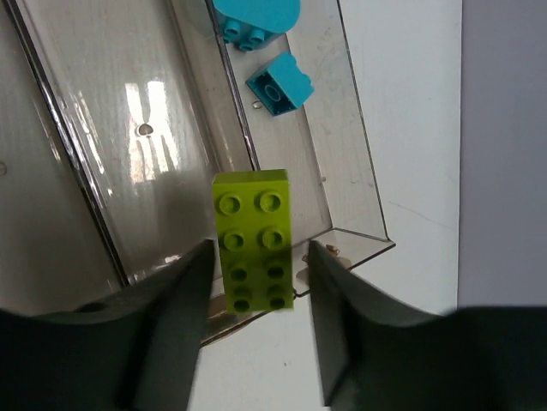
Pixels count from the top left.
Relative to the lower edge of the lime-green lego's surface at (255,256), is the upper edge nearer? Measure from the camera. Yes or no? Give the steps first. Normal (right, down, forward): x=0.06, y=0.32, z=-0.95
Result: Yes
